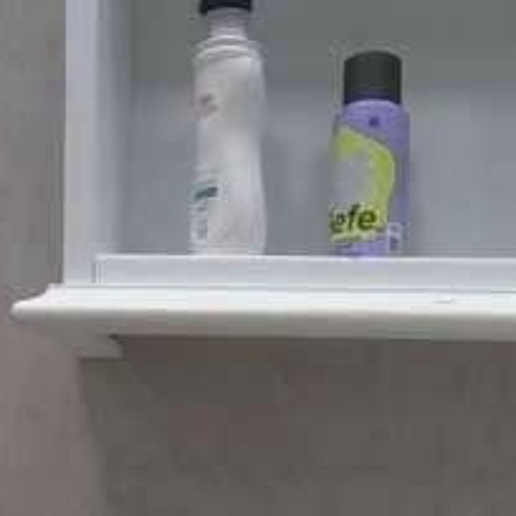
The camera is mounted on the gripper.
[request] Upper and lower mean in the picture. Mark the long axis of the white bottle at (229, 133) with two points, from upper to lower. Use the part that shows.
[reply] (232, 0) and (227, 255)
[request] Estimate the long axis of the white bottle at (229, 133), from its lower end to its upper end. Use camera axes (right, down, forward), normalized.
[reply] (0.02, -0.95, 0.32)
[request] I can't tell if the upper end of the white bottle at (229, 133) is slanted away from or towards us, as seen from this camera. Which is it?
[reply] Away from us.
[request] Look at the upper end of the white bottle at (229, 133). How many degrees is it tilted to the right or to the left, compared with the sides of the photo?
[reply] 1 degree to the right.
